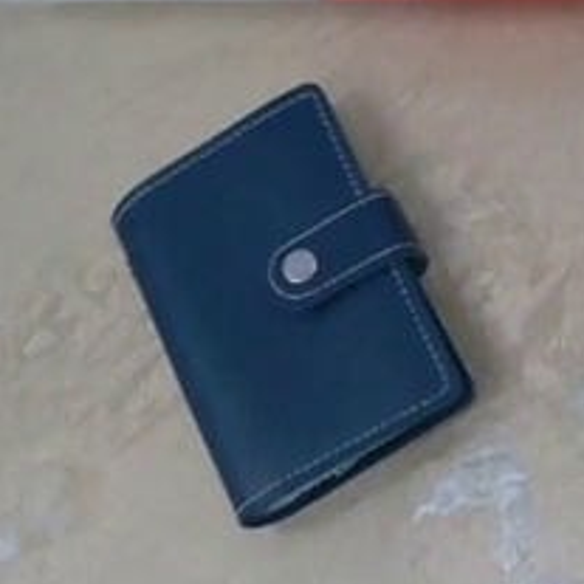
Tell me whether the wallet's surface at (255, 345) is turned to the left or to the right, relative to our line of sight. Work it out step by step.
Normal (right, down, forward): (-0.45, -0.31, -0.84)
Result: To the left.
